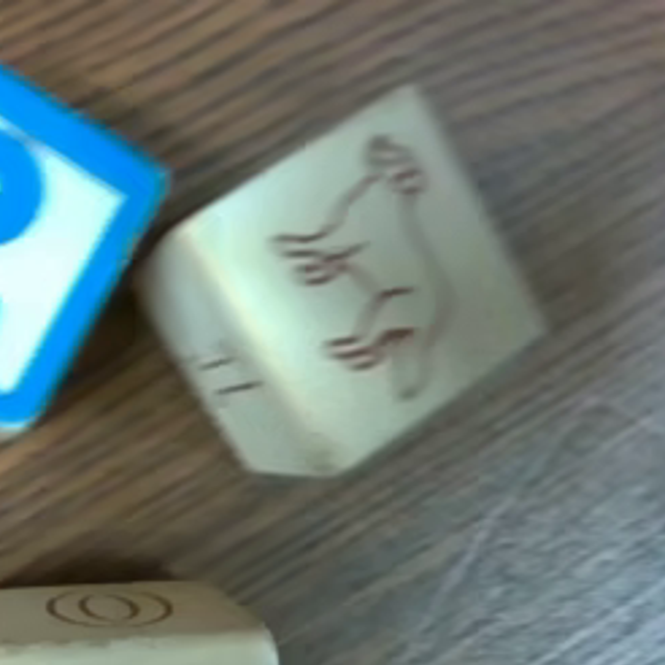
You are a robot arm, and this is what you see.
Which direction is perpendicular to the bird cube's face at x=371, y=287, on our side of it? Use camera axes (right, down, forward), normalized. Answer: (0.39, -0.12, -0.91)
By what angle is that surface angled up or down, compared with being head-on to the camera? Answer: 10 degrees up
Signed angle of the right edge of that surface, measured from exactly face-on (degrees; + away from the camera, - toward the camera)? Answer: 25
